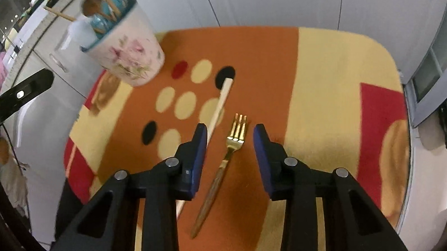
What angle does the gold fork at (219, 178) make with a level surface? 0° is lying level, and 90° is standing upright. 2 deg
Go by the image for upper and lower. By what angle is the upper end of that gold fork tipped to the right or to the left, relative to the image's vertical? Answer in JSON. {"direction": "right", "degrees": 23}
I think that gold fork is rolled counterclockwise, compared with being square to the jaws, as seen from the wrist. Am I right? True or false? false
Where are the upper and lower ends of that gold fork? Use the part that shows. (244, 115) and (191, 238)
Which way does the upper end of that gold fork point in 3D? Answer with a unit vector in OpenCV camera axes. x=0.38, y=-0.90, z=0.21
